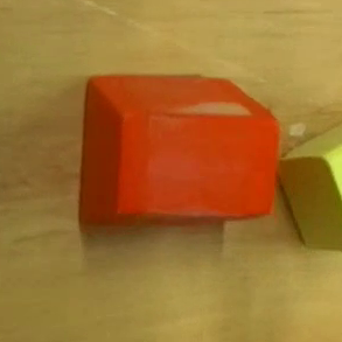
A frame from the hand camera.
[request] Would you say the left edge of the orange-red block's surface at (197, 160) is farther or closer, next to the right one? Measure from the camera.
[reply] closer
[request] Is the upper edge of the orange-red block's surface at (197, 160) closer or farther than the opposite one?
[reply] closer
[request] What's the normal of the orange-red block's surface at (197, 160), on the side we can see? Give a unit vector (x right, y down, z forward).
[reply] [0.34, 0.17, -0.92]
